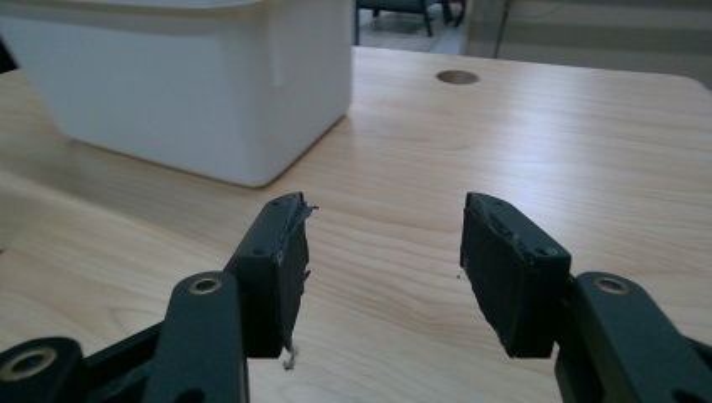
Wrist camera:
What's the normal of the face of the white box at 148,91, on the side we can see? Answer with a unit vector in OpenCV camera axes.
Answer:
x=-0.39, y=0.62, z=-0.68
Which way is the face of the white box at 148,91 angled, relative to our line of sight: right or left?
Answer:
left
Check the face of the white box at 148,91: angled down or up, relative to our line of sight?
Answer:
down
